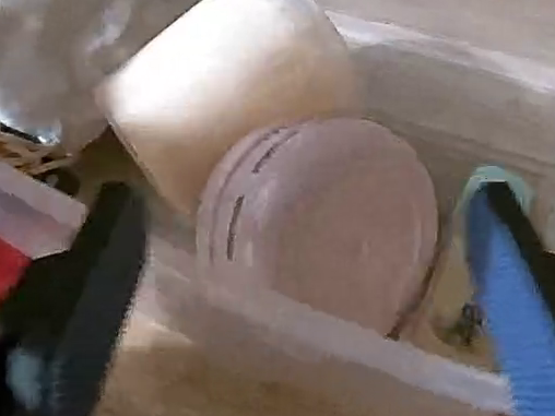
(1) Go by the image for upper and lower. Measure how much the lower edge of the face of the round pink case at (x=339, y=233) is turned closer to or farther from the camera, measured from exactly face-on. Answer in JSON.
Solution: {"direction": "farther", "degrees": 5}
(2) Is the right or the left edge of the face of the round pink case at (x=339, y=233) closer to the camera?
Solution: The left edge
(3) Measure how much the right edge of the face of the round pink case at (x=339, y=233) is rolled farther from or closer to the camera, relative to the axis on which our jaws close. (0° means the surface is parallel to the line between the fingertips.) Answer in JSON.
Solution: {"direction": "farther", "degrees": 34}
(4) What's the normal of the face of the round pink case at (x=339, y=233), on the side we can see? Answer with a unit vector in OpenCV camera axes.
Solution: [0.53, 0.05, -0.85]
